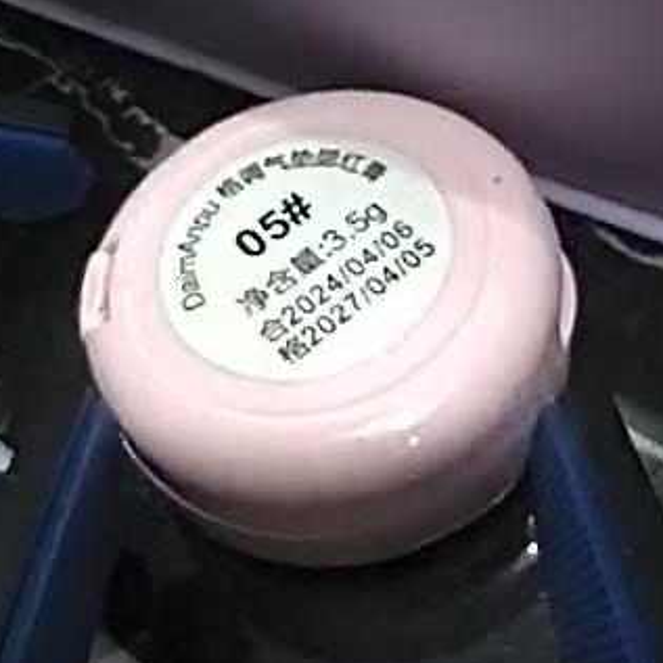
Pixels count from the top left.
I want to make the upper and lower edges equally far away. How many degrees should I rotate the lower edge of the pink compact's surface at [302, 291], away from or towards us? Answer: Turn it away from us by 31°
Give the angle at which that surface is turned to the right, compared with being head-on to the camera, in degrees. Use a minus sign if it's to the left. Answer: -15
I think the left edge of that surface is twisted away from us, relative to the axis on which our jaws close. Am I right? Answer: Yes
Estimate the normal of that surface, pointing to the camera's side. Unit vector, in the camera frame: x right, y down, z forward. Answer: (-0.21, -0.47, -0.86)
